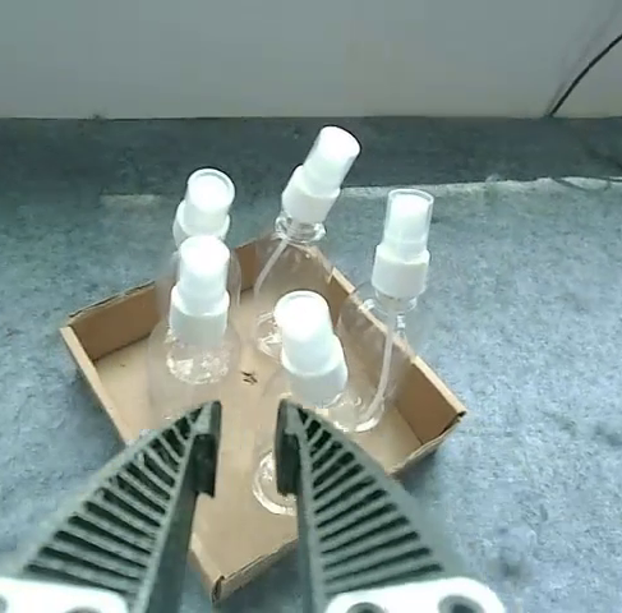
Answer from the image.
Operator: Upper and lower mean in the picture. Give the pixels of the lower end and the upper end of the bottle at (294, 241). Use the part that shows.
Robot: (250, 348) and (340, 128)
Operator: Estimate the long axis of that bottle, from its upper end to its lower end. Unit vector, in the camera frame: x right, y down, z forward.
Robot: x=-0.28, y=0.53, z=0.80
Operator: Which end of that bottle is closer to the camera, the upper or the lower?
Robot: the upper end
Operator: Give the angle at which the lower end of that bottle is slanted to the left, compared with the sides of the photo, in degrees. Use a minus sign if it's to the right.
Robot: 22
